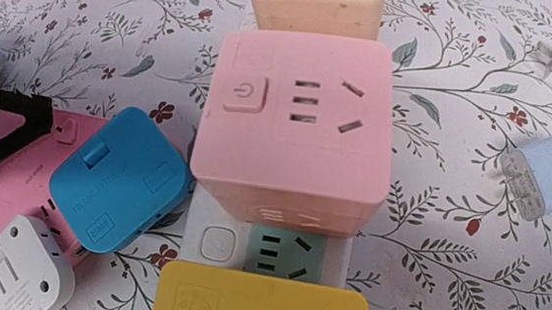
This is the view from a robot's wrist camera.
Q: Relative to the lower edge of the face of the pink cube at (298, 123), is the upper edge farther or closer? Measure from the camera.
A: Farther
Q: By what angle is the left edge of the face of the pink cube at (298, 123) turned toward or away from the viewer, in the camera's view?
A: 0 degrees
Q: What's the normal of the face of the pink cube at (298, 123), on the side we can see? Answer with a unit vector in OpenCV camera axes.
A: [-0.07, -0.40, -0.91]
